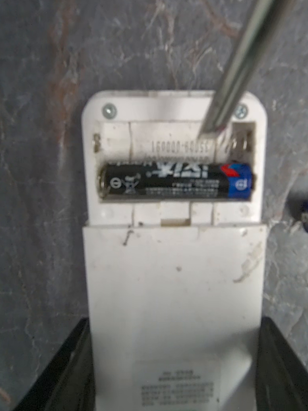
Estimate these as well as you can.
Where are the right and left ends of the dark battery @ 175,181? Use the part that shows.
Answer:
252,183 and 98,180
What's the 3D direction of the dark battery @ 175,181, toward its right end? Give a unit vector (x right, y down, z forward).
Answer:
(1.00, 0.02, -0.07)
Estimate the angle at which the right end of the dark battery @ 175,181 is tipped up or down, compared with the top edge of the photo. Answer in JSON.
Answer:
{"direction": "down", "degrees": 1}
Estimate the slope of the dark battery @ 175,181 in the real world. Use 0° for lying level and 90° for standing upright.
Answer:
7°
